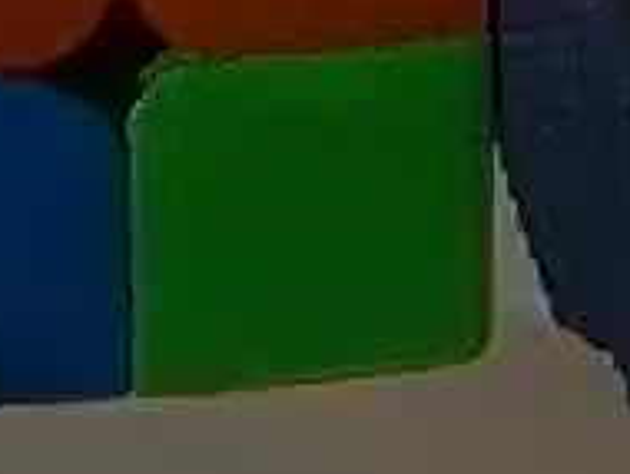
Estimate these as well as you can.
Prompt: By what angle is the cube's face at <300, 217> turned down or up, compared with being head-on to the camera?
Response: Down by 12 deg

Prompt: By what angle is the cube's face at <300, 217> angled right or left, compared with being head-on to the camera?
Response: Right by 7 deg

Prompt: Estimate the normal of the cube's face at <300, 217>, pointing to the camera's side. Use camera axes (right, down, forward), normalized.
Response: [0.13, 0.22, -0.97]

